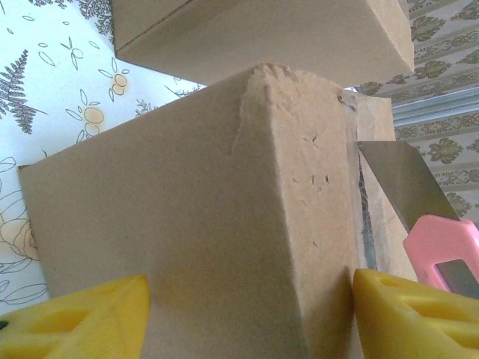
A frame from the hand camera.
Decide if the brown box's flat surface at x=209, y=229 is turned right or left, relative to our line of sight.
left

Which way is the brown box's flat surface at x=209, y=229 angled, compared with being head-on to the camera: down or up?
down

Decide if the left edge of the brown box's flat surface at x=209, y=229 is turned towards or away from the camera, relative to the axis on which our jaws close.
away

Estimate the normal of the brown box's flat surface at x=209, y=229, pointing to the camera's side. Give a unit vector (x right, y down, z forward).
(-0.58, 0.12, -0.80)

